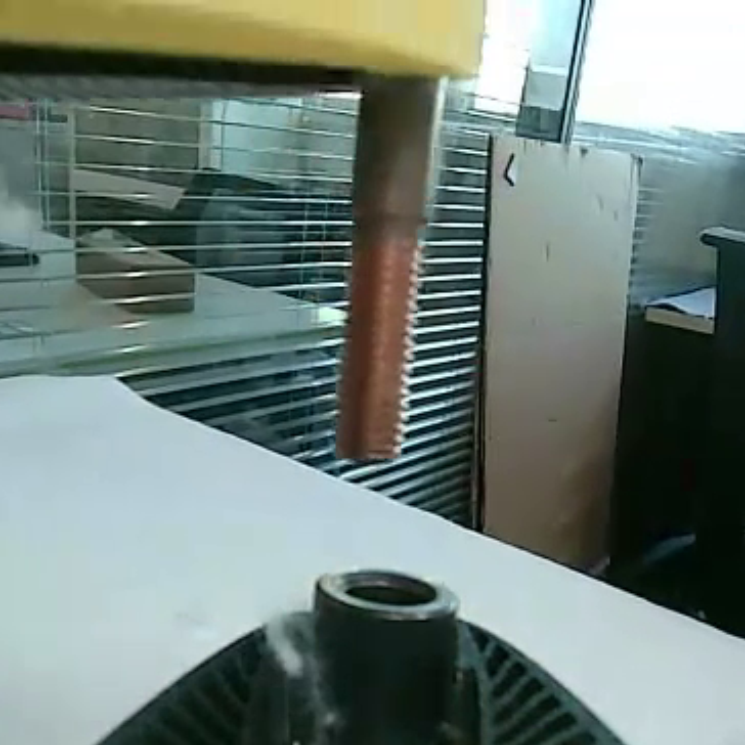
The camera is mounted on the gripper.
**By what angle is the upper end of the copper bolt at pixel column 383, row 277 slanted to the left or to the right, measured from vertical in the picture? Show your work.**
Ends: upper column 405, row 77; lower column 364, row 459
Result: to the right by 6°

